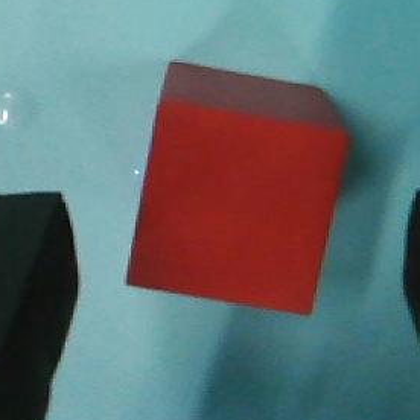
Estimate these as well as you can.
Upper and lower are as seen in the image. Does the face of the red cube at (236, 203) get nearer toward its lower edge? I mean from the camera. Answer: No.
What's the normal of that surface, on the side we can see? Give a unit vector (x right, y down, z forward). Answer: x=0.03, y=0.30, z=-0.95
